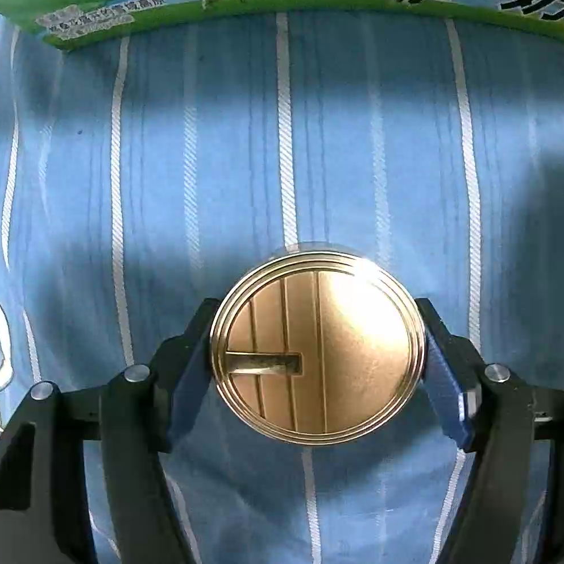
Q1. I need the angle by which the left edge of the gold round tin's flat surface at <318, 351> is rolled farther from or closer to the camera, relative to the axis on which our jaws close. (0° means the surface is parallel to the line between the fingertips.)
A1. 2 deg farther

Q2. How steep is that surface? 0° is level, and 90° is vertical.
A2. 5 deg

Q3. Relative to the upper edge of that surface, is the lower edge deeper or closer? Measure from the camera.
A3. deeper

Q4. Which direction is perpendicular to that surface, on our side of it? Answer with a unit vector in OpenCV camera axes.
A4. [-0.11, 0.10, -0.99]

